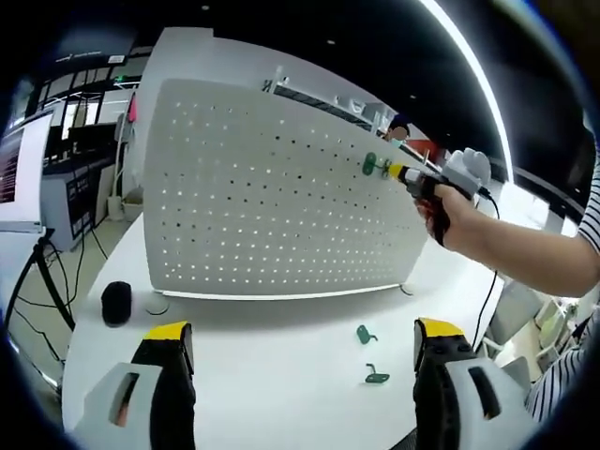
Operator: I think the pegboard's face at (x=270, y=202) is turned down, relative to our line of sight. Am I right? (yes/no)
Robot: yes
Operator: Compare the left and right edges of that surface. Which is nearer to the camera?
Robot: left
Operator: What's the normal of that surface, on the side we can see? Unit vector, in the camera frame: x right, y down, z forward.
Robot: (0.35, 0.41, -0.84)
